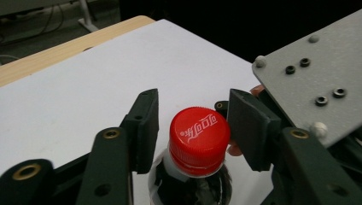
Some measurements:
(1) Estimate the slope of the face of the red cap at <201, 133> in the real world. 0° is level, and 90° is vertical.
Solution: 4°.
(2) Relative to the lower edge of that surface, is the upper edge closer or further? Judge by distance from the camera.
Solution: Further.
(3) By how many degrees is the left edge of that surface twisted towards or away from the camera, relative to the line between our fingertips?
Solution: Towards the camera by 3°.
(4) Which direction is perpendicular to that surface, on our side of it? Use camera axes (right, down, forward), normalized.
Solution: x=0.05, y=-0.66, z=-0.75
